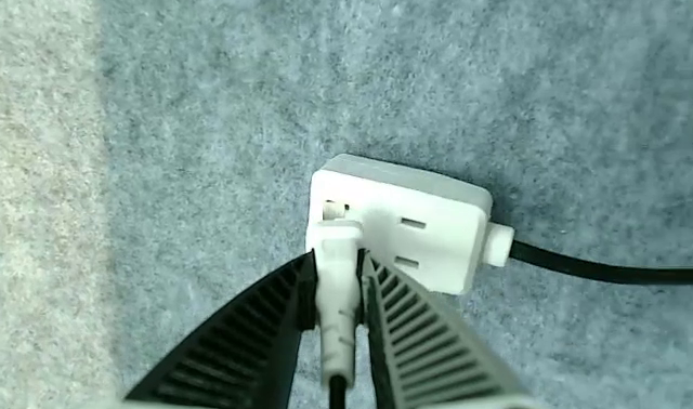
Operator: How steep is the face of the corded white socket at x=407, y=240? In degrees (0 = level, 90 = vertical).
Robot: 3 deg
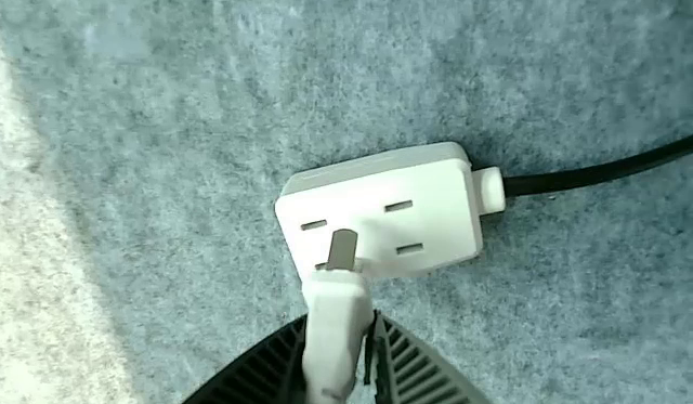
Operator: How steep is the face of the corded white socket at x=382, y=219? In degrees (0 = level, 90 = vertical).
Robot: 2 deg
